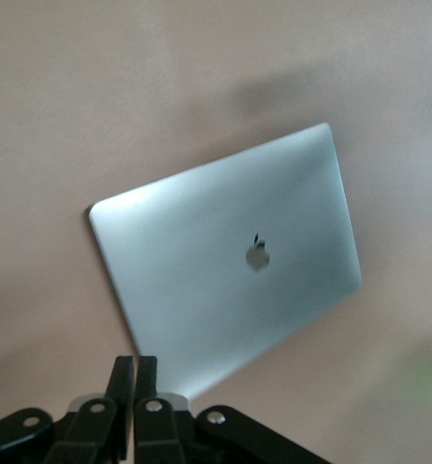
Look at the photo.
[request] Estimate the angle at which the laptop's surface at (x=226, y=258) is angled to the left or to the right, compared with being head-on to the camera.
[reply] Right by 37 deg.
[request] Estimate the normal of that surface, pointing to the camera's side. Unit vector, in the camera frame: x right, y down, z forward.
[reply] x=0.57, y=0.04, z=-0.82
